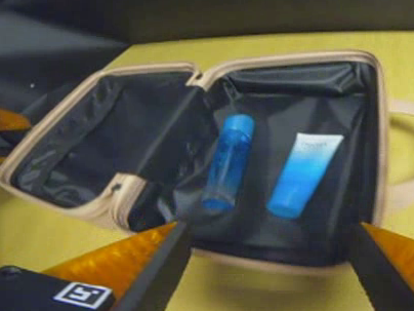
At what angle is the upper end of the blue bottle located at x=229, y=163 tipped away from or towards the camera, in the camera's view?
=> Away by 29 degrees.
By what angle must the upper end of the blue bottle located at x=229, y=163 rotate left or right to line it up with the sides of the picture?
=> Turn it left by 14 degrees.
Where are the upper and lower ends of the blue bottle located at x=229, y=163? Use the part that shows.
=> x=241, y=114 and x=216, y=212
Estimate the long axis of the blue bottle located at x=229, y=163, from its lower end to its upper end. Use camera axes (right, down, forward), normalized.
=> x=0.23, y=-0.85, z=0.48
